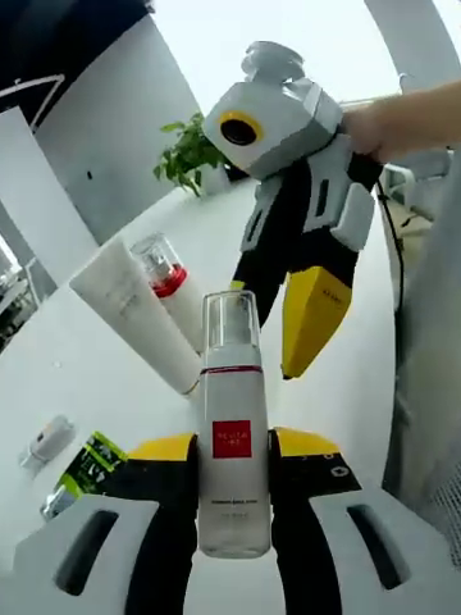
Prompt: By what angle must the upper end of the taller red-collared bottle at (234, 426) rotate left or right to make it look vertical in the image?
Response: Turn it right by 2°

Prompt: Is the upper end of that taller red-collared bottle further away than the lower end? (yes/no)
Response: Yes

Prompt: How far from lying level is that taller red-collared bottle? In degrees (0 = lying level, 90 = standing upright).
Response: 19°

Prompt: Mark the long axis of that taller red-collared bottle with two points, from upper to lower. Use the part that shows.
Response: (229, 291) and (237, 558)

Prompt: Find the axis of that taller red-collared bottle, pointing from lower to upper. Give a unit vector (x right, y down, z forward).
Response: [-0.03, -0.84, 0.54]

